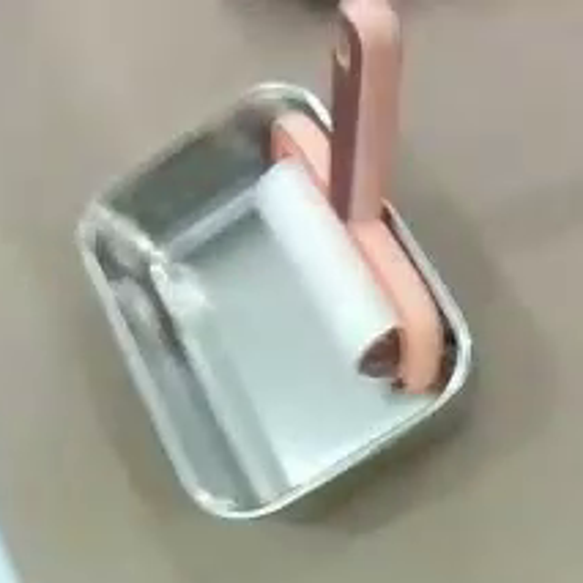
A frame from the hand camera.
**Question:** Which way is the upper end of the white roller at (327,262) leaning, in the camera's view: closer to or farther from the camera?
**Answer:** Farther

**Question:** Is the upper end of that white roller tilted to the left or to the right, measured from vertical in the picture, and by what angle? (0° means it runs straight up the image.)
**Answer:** Left by 31°

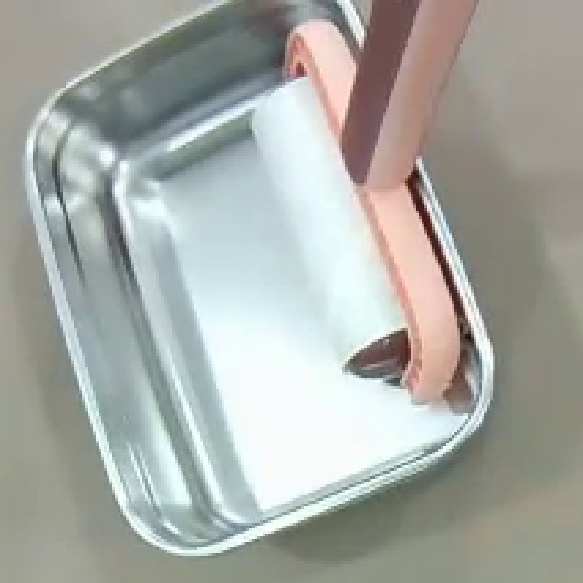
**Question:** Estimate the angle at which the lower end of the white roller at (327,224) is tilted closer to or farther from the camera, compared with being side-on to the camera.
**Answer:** Closer by 24°

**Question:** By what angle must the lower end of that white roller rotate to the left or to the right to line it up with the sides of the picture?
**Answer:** Turn it left by 22°

